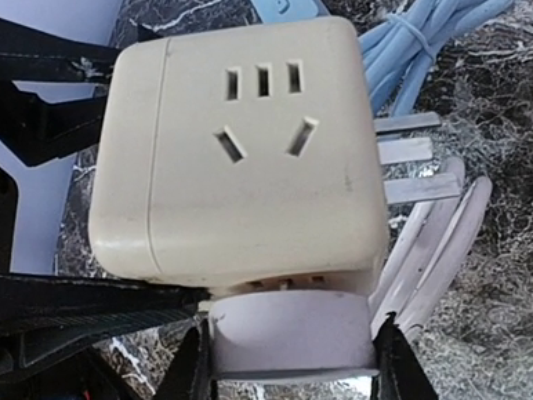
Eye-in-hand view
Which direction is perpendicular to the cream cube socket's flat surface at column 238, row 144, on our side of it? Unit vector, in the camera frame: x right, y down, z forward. x=-0.15, y=-0.39, z=-0.91
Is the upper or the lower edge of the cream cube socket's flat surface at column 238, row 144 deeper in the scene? The upper edge.
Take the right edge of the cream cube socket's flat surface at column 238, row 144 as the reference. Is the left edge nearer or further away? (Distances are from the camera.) Further away.
